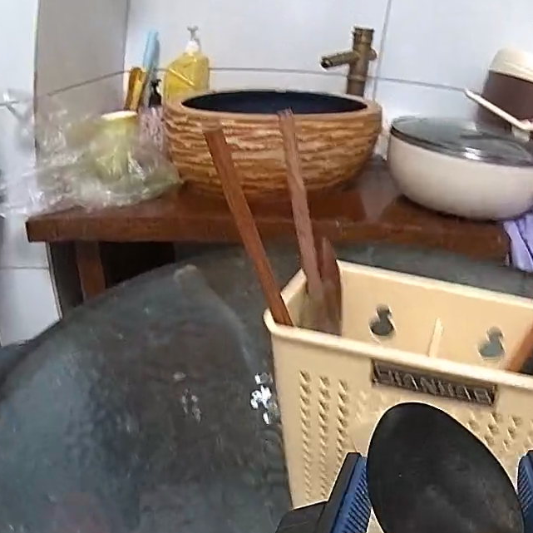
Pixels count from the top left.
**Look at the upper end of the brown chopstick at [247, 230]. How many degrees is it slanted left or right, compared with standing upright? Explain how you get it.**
Ends: upper [213, 131]; lower [286, 328]
Axis, lower to upper (right, down, forward): x=-0.36, y=-0.89, z=-0.28
Up: x=0.00, y=-0.90, z=-0.44
Result: 21 deg left

